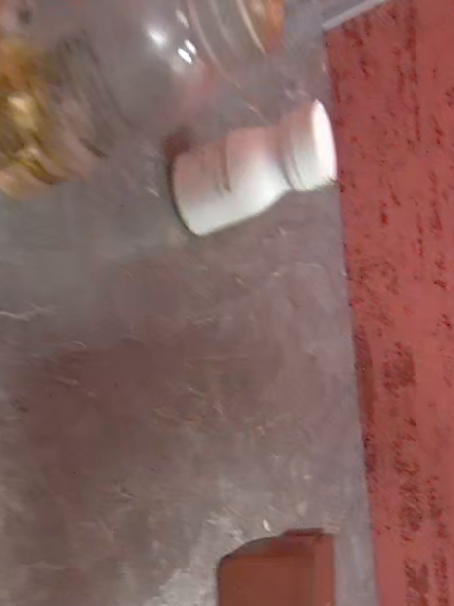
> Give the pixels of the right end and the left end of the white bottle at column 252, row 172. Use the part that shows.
column 332, row 136 and column 176, row 207
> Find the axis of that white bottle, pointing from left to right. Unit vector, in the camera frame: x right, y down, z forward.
(0.90, -0.27, -0.33)
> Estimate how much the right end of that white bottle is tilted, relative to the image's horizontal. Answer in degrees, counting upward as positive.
24
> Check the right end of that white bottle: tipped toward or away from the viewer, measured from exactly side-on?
toward the viewer
